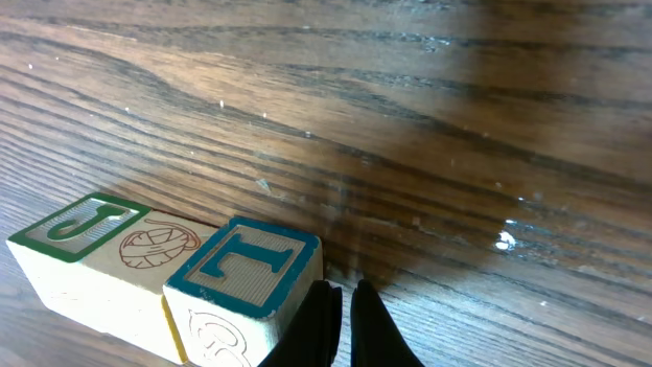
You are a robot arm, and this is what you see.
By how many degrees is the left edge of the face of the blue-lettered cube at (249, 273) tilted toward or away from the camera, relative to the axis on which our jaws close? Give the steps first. Normal (right, down, forward): x=-0.04, y=-0.81, z=-0.59
Line between the fingertips: x=1.00, y=0.01, z=-0.03
Result: 2 deg away from the camera.
